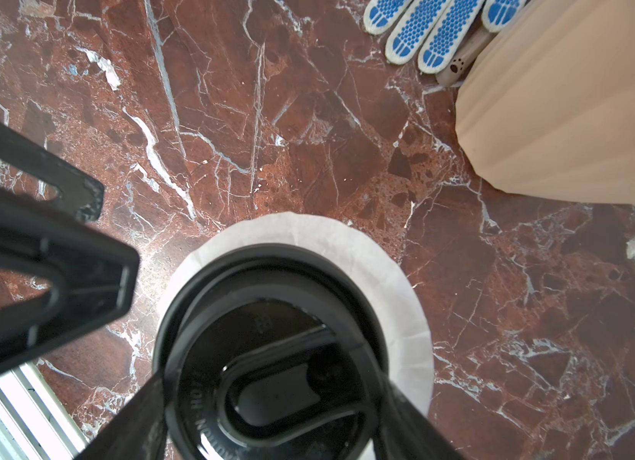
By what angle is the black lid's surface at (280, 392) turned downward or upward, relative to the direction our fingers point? 23 degrees up.
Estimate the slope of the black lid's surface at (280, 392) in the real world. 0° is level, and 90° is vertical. 2 degrees.
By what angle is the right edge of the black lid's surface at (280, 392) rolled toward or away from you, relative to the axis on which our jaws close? 2 degrees toward.
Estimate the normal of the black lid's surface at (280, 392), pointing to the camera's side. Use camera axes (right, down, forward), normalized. [0.16, 0.05, -0.99]
